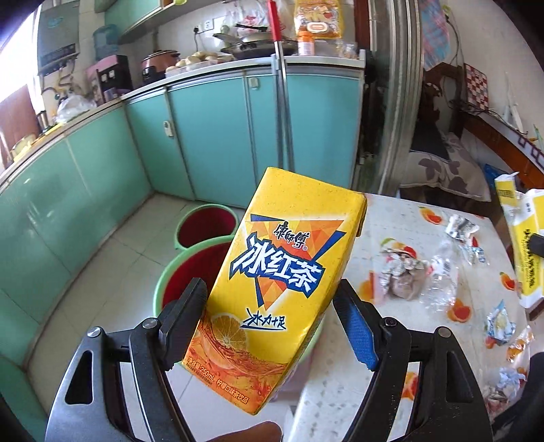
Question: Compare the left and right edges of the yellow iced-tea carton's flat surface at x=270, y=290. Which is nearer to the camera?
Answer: the right edge

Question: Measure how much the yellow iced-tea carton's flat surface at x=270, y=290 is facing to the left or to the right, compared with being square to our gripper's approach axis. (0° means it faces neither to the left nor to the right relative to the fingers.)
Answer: 21 degrees to the left

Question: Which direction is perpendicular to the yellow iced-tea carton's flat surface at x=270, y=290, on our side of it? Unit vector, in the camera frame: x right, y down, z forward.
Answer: (-0.28, -0.28, -0.92)

